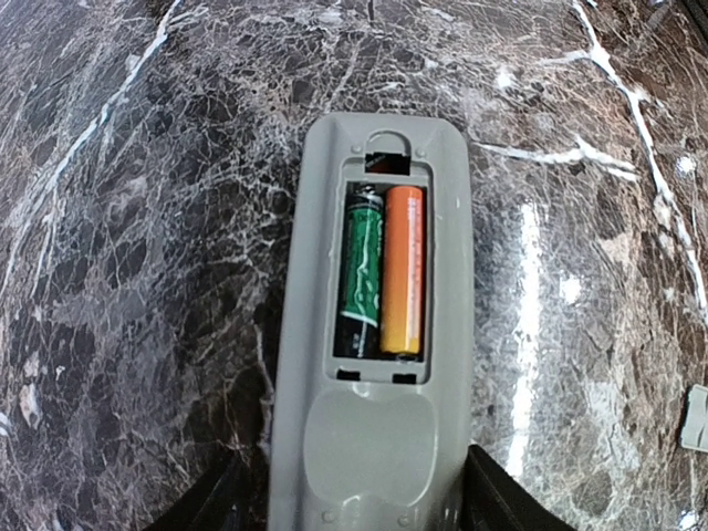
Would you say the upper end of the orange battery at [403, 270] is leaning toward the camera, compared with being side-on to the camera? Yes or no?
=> No.
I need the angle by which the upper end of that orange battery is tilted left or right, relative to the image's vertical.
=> 3° right.
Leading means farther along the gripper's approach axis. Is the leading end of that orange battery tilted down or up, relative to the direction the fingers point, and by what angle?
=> 50° up.
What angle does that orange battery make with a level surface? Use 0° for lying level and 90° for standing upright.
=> 0°.
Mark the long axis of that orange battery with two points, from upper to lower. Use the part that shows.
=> [406, 186] and [398, 353]
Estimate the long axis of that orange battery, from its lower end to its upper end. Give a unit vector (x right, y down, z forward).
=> [0.08, -0.96, 0.28]
